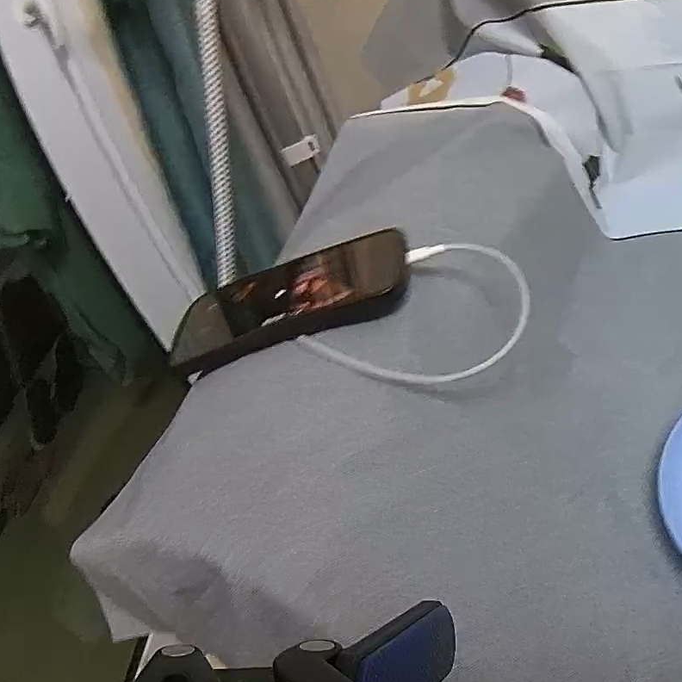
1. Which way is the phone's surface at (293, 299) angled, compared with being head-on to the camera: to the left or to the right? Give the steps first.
Normal (right, down, forward): [-0.38, -0.73, -0.56]
Result: to the left
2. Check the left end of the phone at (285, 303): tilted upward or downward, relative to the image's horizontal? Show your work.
Ends: left (164, 351); right (410, 262)
Result: downward
